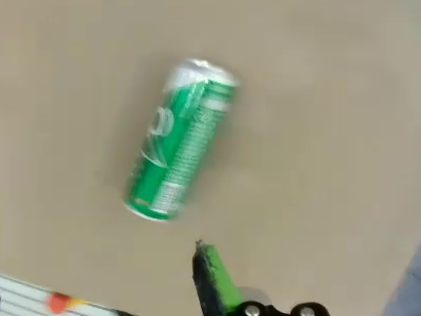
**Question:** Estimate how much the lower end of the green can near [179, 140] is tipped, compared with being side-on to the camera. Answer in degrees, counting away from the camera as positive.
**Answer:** 15

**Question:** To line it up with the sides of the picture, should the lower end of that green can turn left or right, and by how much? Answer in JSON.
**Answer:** {"turn": "right", "degrees": 22}

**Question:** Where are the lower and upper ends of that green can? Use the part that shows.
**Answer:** [145, 218] and [210, 62]

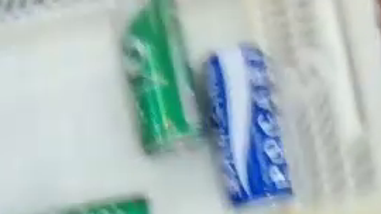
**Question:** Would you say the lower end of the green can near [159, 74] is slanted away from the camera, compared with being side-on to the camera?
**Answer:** no

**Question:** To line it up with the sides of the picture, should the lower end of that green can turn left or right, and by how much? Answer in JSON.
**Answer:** {"turn": "left", "degrees": 11}

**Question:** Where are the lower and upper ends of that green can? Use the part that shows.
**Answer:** [174, 147] and [145, 1]

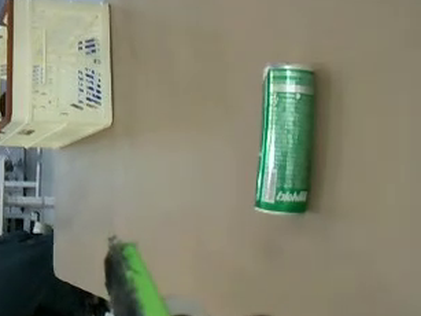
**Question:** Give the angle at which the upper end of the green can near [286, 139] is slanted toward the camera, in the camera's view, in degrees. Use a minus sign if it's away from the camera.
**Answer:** 1

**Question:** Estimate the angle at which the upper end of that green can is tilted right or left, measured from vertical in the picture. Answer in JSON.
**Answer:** {"direction": "right", "degrees": 5}

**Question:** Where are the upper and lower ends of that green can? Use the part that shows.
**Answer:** [290, 65] and [277, 213]

